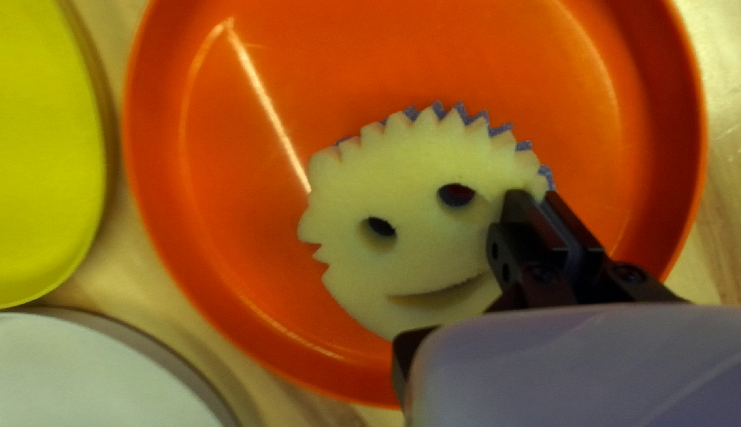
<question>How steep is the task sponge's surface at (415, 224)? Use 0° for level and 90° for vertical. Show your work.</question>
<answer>Normal (right, down, forward): [-0.19, 0.44, -0.88]
Up: [-0.13, 0.37, -0.92]
Result: 6°</answer>
